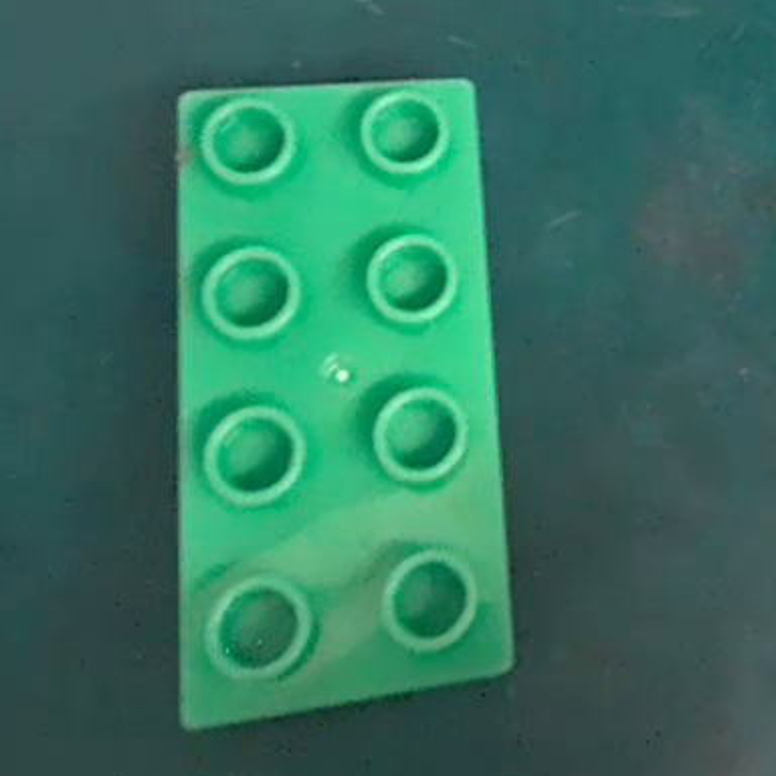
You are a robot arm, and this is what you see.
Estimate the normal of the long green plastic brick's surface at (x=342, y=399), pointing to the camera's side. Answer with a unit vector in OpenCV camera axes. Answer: (-0.06, -0.19, -0.98)
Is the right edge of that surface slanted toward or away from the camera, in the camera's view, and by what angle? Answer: 5 degrees toward the camera
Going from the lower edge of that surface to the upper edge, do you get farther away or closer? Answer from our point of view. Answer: Farther away
